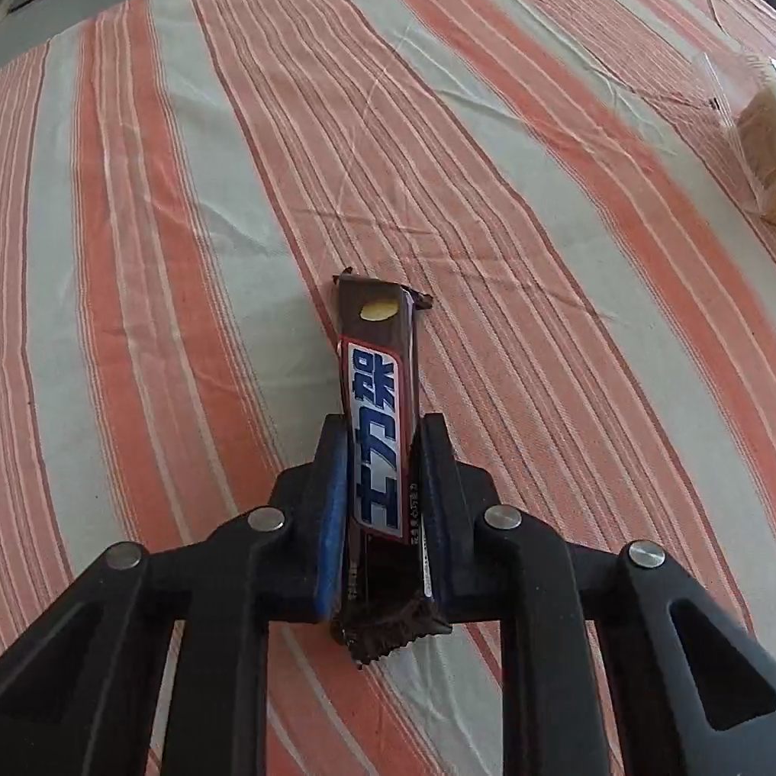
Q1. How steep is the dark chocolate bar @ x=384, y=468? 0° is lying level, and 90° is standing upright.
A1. 3 degrees.

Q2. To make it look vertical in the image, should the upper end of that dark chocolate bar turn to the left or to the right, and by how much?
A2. Turn it 2 degrees right.

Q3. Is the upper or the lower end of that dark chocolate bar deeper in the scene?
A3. Upper.

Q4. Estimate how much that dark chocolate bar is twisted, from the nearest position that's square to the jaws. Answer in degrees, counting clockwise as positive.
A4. -2

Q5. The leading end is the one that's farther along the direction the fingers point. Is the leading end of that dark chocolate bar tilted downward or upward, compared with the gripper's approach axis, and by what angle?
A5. 47 degrees up.

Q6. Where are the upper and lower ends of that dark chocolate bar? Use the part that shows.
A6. x=378, y=269 and x=390, y=664

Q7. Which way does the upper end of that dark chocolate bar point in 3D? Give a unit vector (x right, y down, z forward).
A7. (-0.03, -0.95, 0.31)

